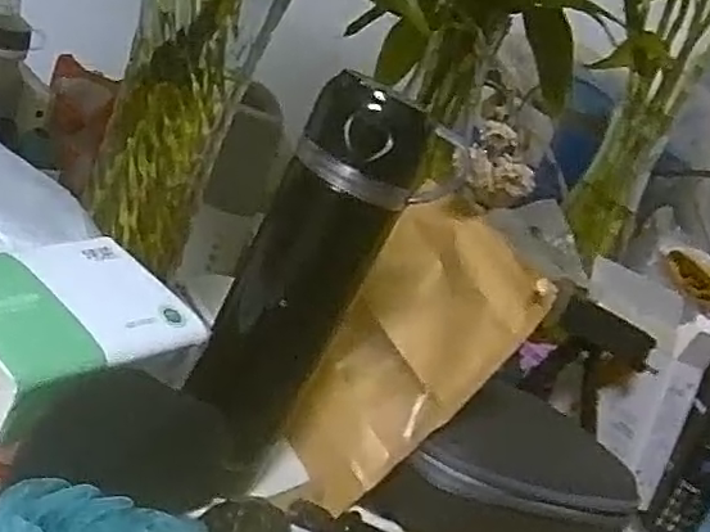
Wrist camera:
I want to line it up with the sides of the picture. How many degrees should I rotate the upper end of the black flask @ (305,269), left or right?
turn it left by 26°
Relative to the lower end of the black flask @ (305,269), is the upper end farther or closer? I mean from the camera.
closer
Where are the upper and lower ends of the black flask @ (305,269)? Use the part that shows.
(388,89) and (213,446)
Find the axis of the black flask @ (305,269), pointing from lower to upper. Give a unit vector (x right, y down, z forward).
(0.46, -0.85, -0.26)
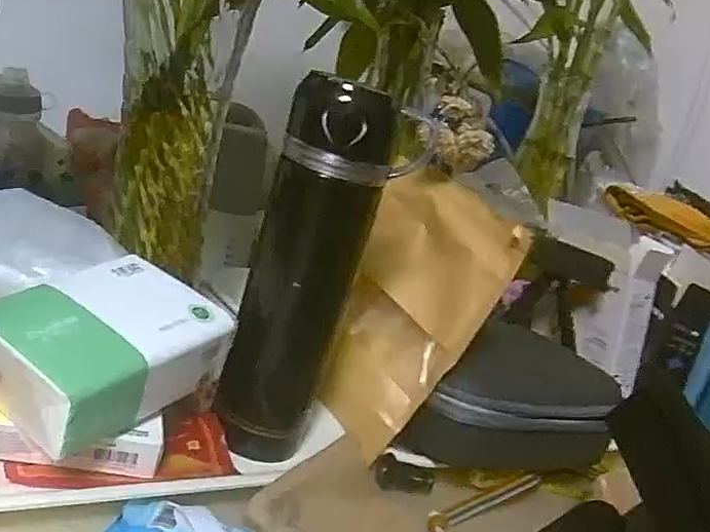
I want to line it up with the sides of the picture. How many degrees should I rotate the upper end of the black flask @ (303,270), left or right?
turn it left by 15°
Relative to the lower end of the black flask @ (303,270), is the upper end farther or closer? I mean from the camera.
closer
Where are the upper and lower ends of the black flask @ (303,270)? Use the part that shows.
(349,79) and (247,459)
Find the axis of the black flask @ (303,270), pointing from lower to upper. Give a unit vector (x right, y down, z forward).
(0.30, -0.92, -0.27)
